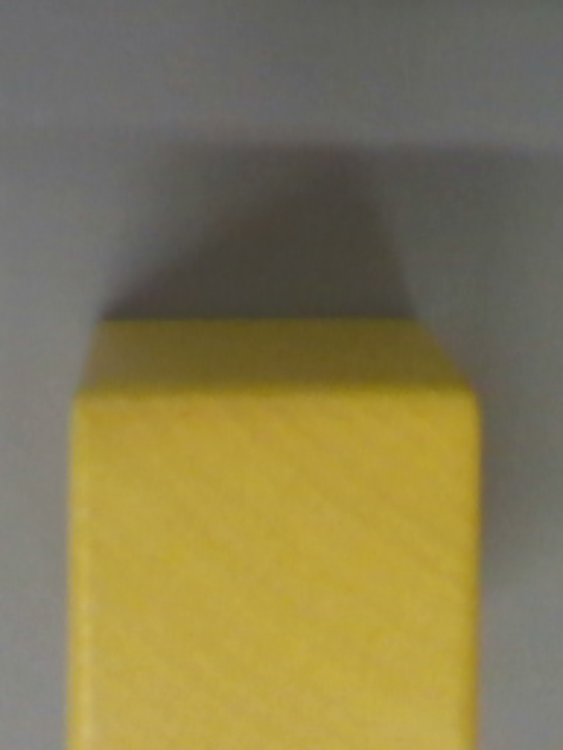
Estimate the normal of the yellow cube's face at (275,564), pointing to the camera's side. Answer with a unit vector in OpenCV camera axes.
(0.08, 0.21, -0.97)
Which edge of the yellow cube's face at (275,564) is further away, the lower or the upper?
Lower.
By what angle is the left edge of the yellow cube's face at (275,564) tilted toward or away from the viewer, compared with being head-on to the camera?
4° toward.
